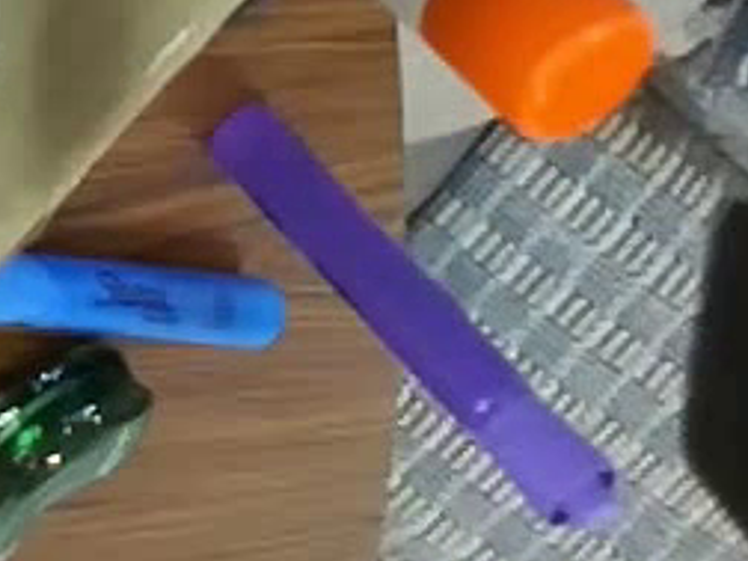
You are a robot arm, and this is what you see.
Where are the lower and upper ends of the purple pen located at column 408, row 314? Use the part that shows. column 605, row 524 and column 225, row 118
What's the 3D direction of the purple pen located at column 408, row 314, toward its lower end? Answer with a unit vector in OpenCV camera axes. [0.61, 0.68, -0.41]
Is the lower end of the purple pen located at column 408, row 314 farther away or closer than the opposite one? closer
